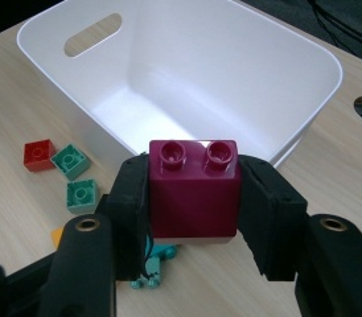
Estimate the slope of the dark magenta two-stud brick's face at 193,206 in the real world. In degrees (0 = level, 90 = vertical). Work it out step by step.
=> Normal (right, down, forward): [0.02, 0.32, -0.95]
Up: [0.00, -0.52, -0.85]
Result: 50 degrees
